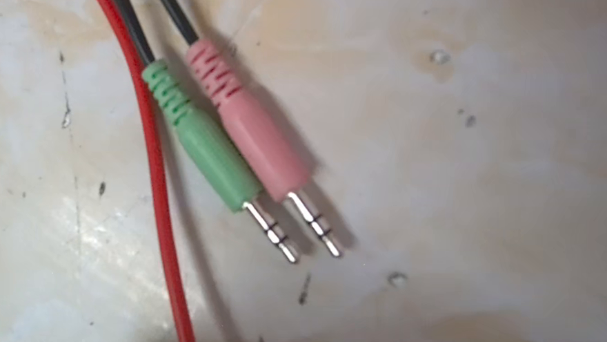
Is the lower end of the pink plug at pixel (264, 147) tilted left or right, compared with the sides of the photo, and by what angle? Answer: right by 35 degrees
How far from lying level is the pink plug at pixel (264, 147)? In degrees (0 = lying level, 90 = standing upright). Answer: 7 degrees
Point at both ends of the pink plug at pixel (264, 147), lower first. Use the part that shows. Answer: (339, 256) and (192, 44)
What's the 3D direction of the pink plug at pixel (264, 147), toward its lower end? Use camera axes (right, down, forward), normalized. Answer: [0.58, 0.81, 0.08]
